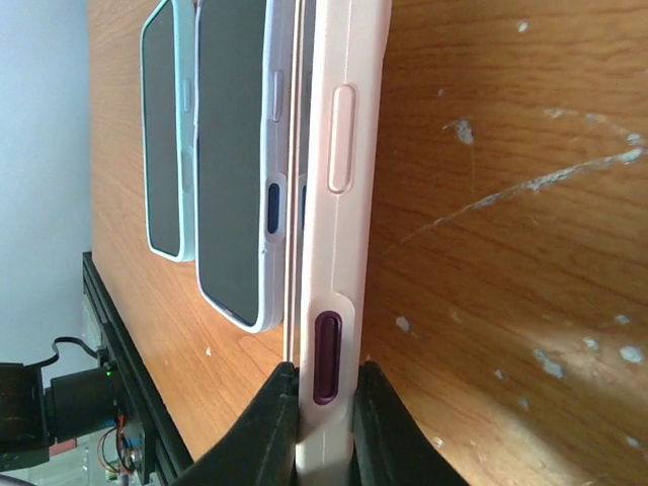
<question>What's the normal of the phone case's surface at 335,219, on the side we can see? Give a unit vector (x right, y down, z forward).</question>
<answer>x=0.07, y=0.15, z=-0.99</answer>
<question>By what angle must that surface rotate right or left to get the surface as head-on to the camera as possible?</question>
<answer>Turn it left by 6°</answer>
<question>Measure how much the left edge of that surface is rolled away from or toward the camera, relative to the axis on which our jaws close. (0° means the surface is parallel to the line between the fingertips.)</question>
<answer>Toward by 5°</answer>
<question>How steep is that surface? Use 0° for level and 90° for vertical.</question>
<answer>55°</answer>
